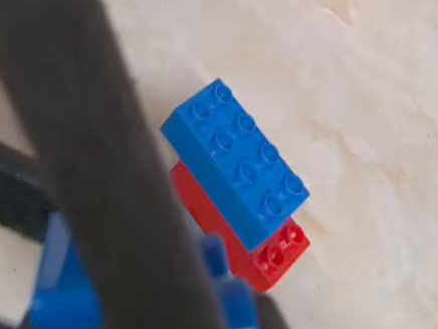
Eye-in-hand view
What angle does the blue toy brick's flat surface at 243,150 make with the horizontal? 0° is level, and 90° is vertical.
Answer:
3 degrees
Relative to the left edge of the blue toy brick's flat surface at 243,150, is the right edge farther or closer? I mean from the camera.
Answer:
Farther
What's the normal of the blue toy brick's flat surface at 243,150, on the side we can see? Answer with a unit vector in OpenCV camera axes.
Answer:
[0.41, -0.42, -0.81]
